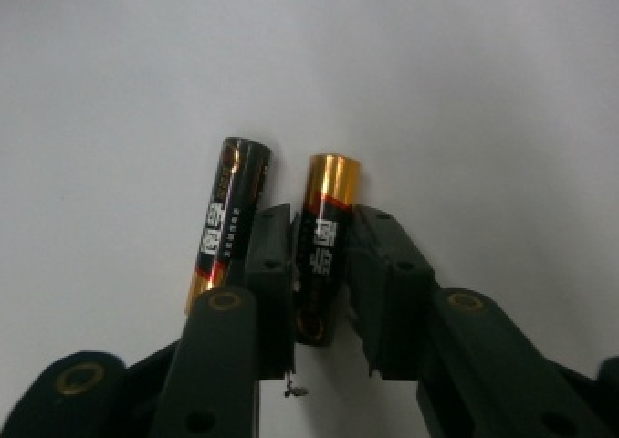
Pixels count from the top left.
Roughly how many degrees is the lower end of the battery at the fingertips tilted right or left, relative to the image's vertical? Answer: 7 degrees left
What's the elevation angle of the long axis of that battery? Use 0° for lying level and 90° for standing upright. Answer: 4 degrees
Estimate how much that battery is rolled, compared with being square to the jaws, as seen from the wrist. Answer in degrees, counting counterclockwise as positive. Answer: -7
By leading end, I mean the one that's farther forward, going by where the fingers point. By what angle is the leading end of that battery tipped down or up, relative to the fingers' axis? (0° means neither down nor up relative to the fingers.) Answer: 72 degrees up
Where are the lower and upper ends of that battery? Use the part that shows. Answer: (310,344) and (334,154)
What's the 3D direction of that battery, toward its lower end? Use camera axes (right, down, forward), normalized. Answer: [-0.12, 0.99, -0.01]
